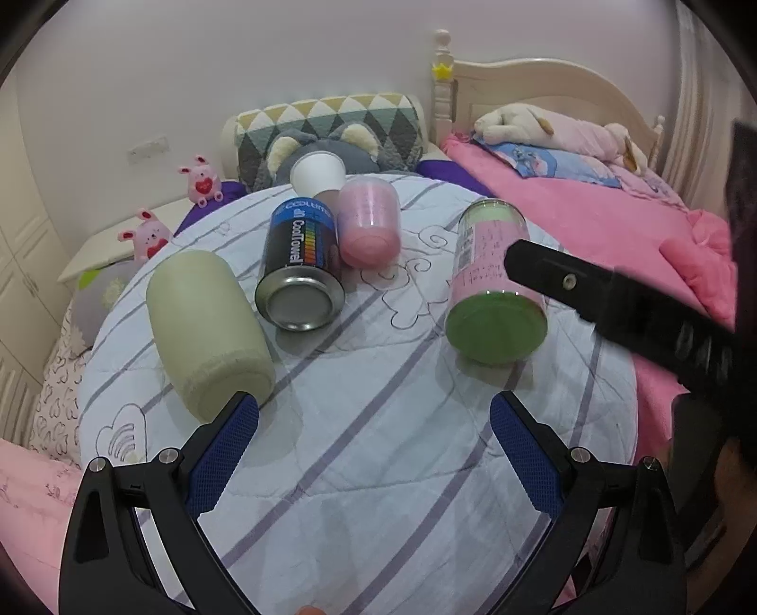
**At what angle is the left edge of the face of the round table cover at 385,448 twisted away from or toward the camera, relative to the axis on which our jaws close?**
4° away

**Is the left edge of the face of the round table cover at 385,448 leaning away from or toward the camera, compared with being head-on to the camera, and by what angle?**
1° away

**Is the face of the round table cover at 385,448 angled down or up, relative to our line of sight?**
up

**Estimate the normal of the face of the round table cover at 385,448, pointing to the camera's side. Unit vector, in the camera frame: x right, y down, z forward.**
[-0.03, -0.70, -0.71]

